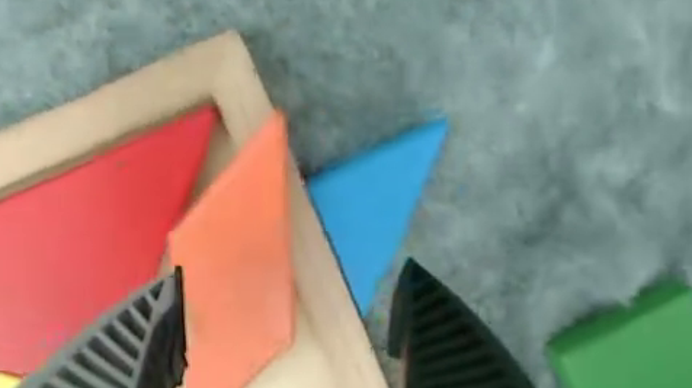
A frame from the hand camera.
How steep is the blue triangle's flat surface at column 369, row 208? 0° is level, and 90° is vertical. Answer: 4 deg
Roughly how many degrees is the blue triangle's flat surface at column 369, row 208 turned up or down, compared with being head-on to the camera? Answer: 22 deg down
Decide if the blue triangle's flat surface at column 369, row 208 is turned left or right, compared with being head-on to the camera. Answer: Right
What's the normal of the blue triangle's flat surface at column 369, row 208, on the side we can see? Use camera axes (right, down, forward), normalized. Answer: [0.16, 0.34, -0.92]
